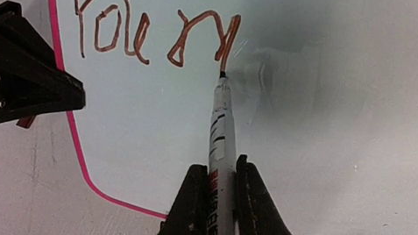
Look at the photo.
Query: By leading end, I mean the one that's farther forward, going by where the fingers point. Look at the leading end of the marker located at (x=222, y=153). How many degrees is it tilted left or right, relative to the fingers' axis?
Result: 0°
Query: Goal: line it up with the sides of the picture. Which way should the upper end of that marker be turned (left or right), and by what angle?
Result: 0°
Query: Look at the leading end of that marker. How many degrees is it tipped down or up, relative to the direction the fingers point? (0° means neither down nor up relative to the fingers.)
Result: 16° down
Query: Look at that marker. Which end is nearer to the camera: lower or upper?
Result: the lower end
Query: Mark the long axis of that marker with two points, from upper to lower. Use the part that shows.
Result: (x=222, y=72) and (x=222, y=234)
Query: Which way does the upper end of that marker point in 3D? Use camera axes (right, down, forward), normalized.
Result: x=0.04, y=-0.47, z=0.88
